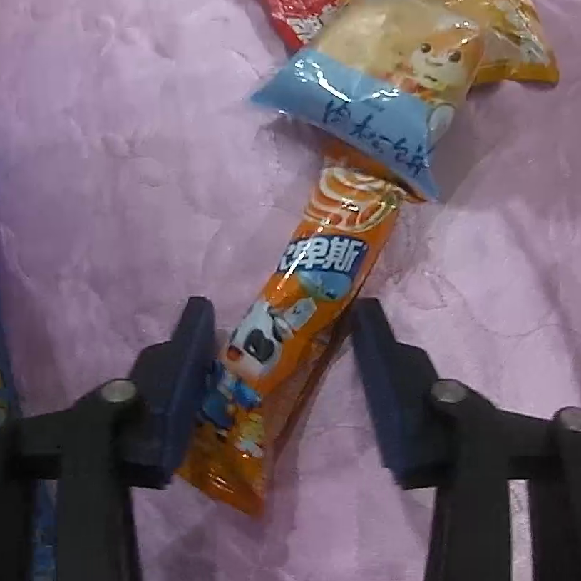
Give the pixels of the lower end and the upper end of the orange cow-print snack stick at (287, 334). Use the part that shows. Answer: (200, 491) and (368, 170)
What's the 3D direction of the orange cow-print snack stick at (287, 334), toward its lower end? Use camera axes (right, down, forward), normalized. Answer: (-0.45, 0.89, 0.00)
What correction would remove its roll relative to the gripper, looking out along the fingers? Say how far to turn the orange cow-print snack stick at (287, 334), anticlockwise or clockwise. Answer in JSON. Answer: {"turn": "anticlockwise", "degrees": 30}
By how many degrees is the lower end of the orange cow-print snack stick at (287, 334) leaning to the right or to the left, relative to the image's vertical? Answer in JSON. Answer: {"direction": "left", "degrees": 28}
